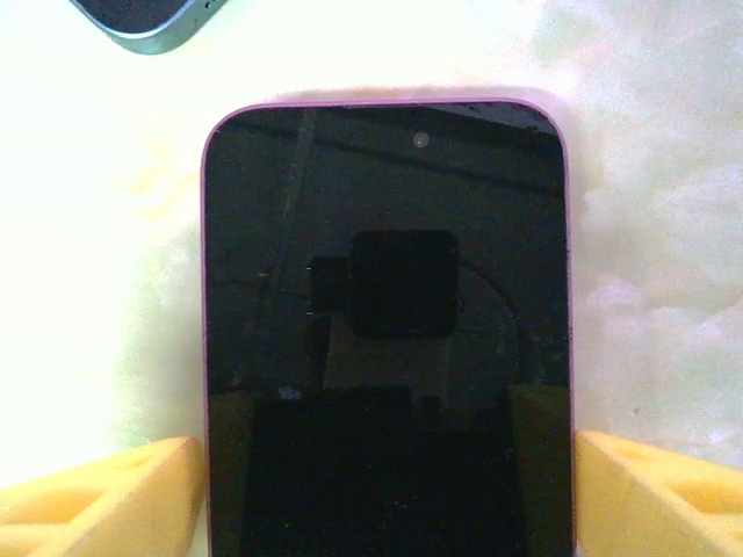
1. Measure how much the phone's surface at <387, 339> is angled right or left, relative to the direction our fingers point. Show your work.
Normal (right, down, forward): x=-0.02, y=-0.03, z=-1.00
Fingers: x=0.01, y=-0.42, z=0.91
Result: 0°
